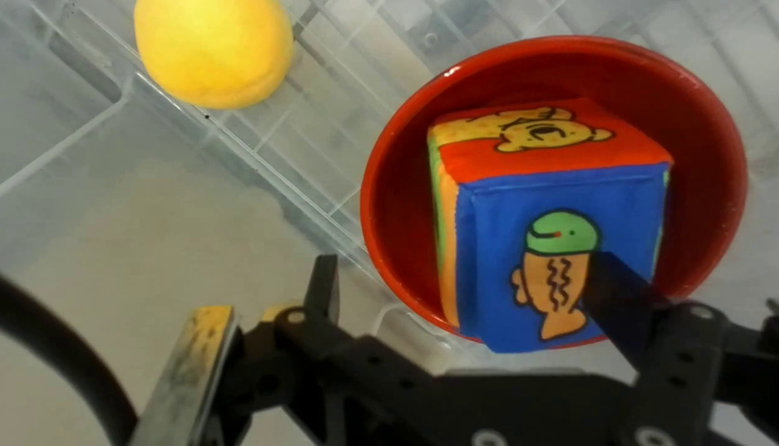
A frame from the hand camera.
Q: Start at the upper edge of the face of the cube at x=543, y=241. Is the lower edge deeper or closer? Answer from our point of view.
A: Deeper.
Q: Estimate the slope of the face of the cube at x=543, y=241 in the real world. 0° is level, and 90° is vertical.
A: 7 degrees.
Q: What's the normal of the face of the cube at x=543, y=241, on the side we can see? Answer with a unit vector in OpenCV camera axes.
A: [-0.07, 0.46, -0.89]
